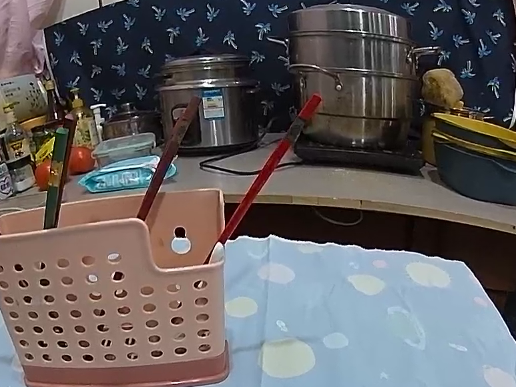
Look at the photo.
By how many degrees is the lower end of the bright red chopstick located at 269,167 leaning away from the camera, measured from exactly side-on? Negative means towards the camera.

8

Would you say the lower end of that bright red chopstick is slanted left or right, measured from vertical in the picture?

left

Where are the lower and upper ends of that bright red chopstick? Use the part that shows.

220,243 and 319,94

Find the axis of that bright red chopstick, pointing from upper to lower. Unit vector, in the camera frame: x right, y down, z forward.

(-0.53, 0.82, 0.20)

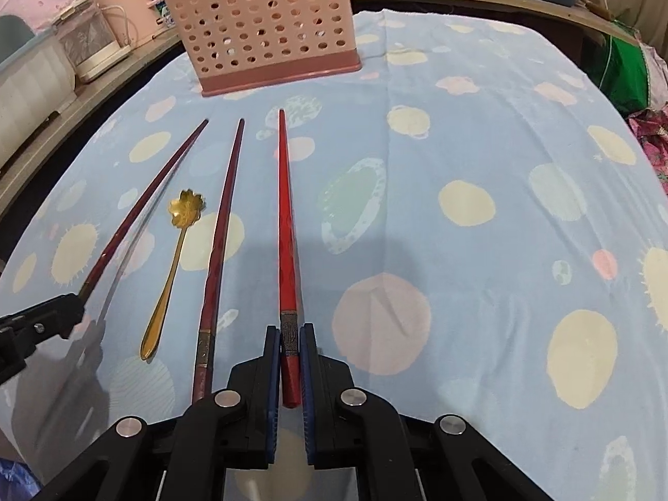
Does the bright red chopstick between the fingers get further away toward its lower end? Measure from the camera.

nope

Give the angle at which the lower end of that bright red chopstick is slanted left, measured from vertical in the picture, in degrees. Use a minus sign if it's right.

-2

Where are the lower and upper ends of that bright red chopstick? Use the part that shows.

293,407 and 281,109

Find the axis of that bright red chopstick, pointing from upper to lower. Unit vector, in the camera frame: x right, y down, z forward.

(0.13, 0.73, -0.67)

